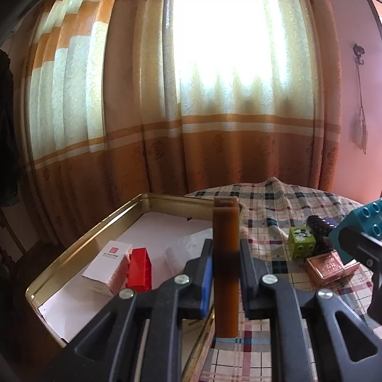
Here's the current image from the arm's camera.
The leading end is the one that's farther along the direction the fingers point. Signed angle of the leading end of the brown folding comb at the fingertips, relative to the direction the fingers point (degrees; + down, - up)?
-70
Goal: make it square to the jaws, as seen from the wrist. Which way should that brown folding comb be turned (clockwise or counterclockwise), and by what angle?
Turn it 1° clockwise
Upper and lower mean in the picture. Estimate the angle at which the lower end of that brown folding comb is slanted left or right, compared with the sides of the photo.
0°
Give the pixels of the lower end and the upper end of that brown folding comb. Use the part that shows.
(226, 337) and (225, 196)
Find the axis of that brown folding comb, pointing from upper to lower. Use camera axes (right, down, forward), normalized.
[-0.02, 0.99, -0.12]
